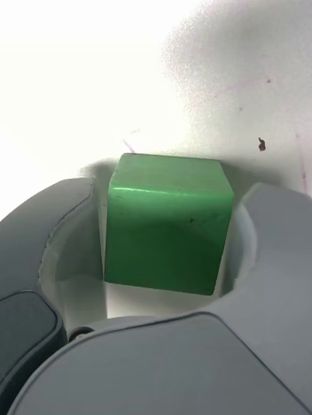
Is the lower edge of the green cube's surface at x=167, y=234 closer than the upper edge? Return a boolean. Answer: False
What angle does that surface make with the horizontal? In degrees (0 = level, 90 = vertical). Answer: 3 deg
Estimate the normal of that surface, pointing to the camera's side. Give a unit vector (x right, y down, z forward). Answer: (-0.02, 0.35, -0.93)
